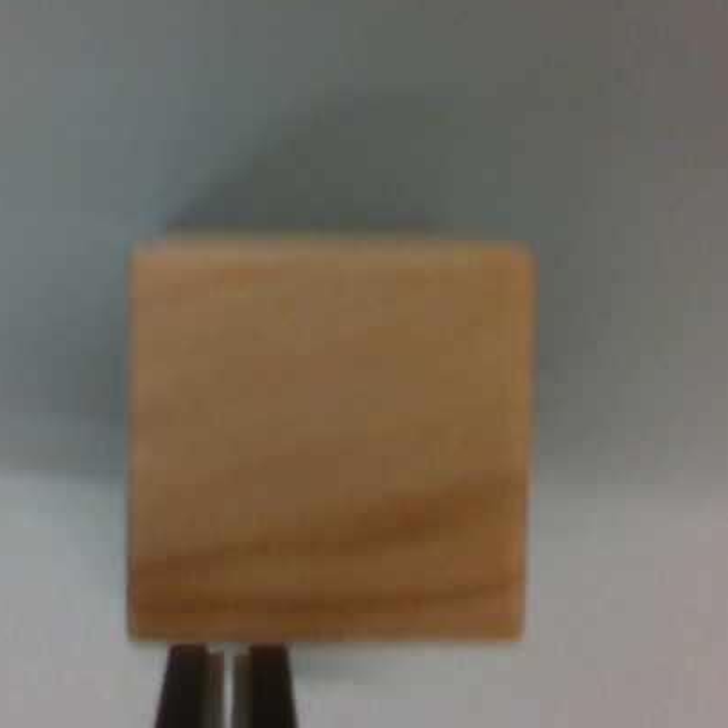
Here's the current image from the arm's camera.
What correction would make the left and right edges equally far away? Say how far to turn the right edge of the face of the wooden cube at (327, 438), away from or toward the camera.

Turn it 6° toward the camera.

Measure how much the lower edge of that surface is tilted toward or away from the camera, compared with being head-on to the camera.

13° away from the camera.

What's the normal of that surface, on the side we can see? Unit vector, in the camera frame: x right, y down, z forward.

x=0.13, y=0.16, z=-0.98

